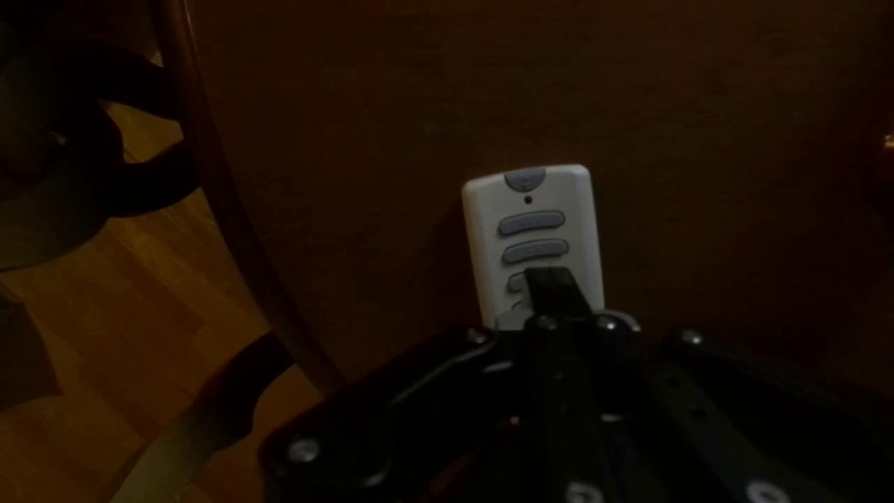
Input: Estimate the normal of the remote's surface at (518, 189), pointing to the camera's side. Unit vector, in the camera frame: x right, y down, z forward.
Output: (-0.04, 0.07, -1.00)
